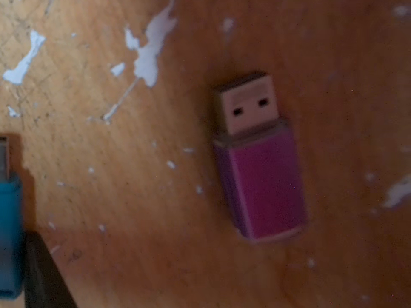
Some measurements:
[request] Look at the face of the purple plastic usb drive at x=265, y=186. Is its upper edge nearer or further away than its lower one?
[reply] nearer
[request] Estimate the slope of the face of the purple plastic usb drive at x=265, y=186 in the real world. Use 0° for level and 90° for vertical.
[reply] 3 deg
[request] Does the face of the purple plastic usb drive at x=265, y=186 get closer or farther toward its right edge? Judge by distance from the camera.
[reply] farther
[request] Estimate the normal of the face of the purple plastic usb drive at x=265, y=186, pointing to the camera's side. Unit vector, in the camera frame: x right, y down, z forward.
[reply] (0.53, 0.42, -0.73)
